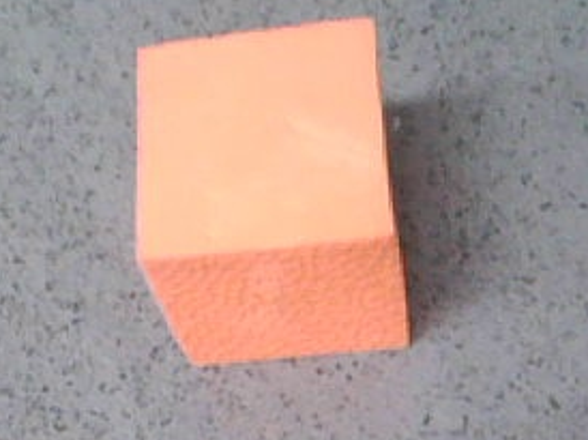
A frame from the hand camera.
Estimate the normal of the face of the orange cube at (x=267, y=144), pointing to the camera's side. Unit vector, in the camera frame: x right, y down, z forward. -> (-0.13, -0.52, -0.84)
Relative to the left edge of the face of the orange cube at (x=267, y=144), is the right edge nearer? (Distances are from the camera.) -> yep
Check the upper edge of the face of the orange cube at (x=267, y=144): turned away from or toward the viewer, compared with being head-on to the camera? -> away from the viewer
